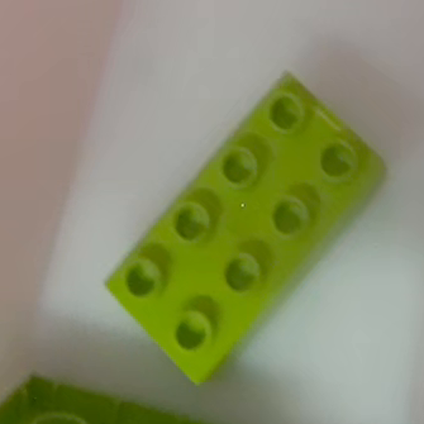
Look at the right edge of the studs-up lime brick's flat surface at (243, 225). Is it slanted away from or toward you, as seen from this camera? toward
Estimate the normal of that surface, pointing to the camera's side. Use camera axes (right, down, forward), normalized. (-0.23, -0.14, -0.96)
